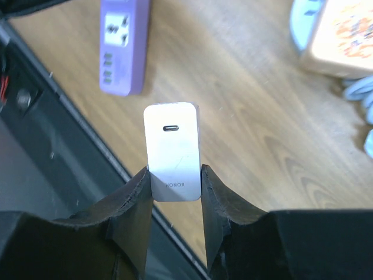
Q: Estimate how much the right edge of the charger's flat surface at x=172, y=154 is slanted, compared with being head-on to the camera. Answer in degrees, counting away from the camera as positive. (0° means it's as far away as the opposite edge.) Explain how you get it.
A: Normal (right, down, forward): (-0.05, 0.17, -0.98)
Result: -7
